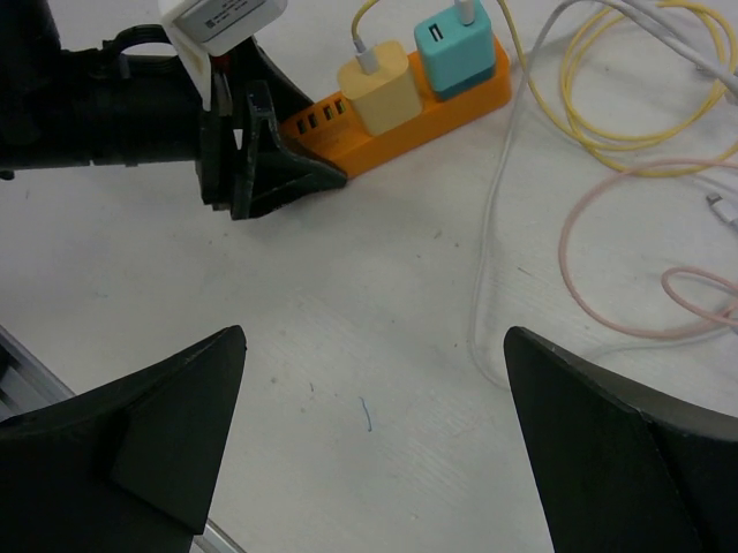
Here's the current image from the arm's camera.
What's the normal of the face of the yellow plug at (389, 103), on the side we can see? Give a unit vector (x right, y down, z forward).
x=0.30, y=0.88, z=-0.36
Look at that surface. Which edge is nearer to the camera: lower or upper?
upper
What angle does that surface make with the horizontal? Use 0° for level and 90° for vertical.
83°
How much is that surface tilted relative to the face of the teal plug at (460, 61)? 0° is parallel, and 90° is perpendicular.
4°
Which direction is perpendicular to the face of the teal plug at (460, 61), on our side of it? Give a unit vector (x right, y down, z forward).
x=0.26, y=0.88, z=-0.40
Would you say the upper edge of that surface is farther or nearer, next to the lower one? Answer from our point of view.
nearer
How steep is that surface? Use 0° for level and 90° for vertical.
80°
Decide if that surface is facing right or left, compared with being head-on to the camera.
right
